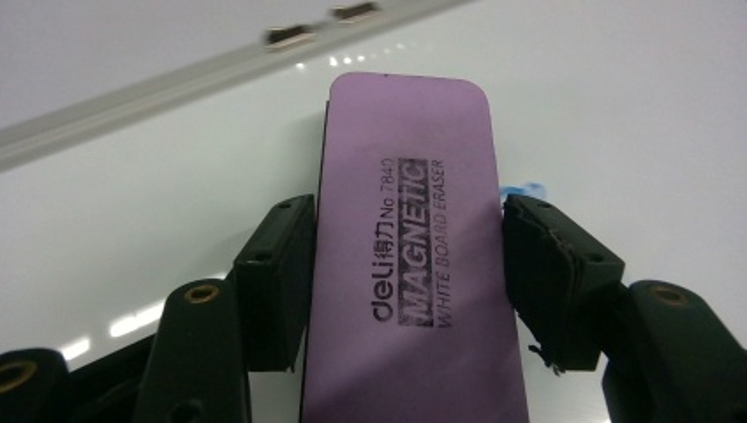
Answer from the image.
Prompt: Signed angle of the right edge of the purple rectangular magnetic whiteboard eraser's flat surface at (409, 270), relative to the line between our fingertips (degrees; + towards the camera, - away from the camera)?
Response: -4

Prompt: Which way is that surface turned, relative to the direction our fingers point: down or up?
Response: Up

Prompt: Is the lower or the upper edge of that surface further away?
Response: The upper edge

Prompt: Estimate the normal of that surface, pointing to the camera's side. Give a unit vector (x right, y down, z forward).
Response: [0.07, -0.42, -0.91]

